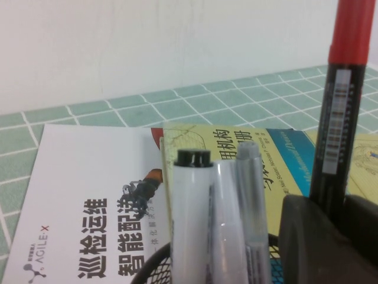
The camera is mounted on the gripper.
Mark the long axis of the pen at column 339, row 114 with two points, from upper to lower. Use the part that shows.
column 357, row 0 and column 323, row 221

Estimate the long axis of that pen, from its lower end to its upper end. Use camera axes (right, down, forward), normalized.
(0.07, -0.98, -0.19)

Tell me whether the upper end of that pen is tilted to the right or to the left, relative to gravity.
To the left

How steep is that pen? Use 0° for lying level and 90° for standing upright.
65 degrees

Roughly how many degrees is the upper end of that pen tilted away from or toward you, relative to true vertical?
21 degrees away from me

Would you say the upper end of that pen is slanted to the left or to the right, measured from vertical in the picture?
To the right

